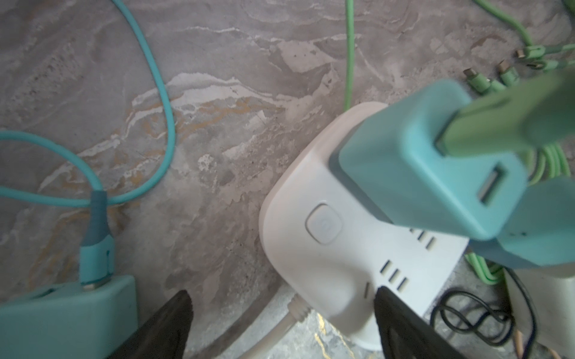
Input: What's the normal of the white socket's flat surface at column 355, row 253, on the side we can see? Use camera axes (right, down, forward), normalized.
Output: x=0.22, y=-0.06, z=-0.97
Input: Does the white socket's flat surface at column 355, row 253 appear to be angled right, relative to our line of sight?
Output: Yes.
